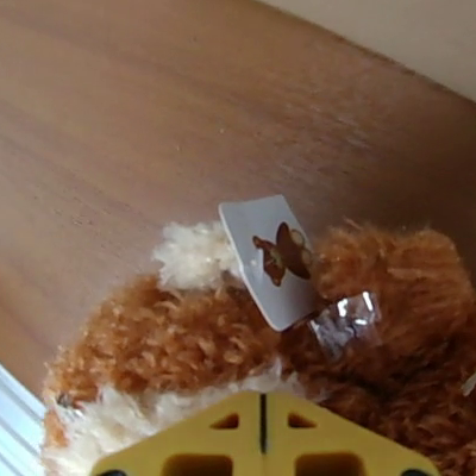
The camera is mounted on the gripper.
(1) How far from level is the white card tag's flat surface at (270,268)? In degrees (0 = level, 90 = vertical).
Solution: 67 deg
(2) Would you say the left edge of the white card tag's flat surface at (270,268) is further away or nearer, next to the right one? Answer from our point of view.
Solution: Nearer
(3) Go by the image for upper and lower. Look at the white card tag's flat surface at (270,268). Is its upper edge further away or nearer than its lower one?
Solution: Further away
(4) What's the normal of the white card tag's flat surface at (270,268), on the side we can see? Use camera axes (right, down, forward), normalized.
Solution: x=0.58, y=-0.51, z=-0.63
